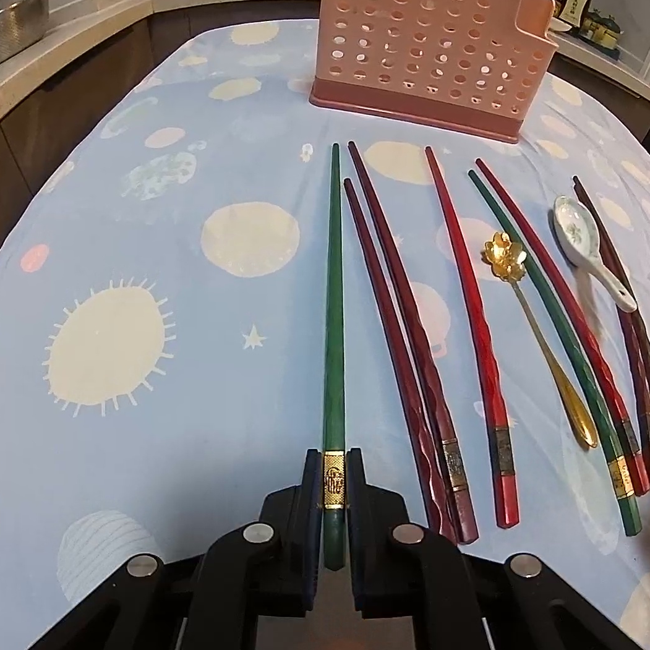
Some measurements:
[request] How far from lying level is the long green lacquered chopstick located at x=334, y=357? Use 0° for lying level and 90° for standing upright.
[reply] 2°
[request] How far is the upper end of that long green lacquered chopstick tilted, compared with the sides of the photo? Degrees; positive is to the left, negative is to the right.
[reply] 0
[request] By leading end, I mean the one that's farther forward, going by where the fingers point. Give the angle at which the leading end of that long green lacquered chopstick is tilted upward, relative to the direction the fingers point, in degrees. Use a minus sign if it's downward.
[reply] 45
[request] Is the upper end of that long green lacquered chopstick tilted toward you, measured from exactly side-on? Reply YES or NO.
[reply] NO
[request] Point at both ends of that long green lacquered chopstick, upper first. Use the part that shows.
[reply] x=334, y=143 and x=334, y=570
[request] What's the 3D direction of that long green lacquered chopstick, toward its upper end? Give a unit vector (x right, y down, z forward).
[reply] (0.01, -0.82, 0.57)
